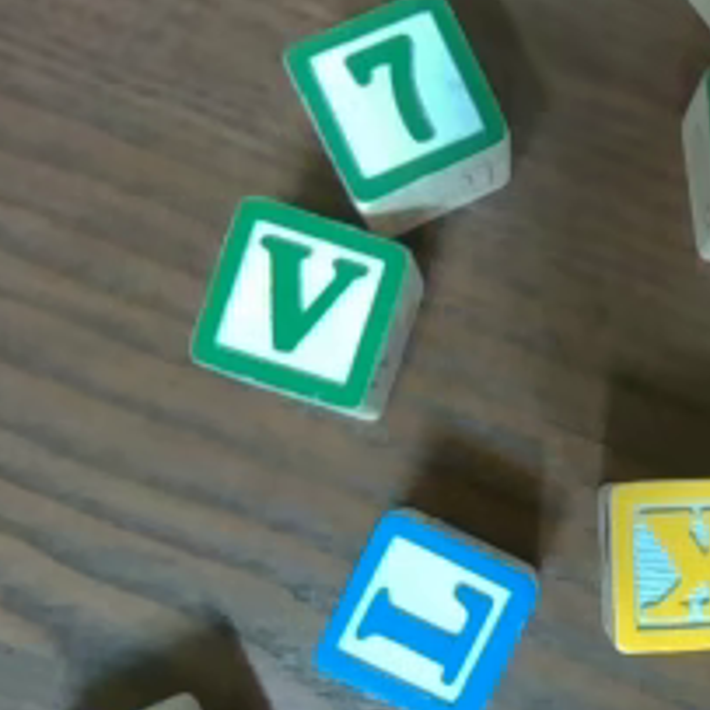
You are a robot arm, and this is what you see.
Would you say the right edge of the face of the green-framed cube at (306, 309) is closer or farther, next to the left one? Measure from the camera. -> closer
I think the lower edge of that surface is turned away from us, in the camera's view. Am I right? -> no
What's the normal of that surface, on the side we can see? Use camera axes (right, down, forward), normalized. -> (-0.14, -0.12, -0.98)
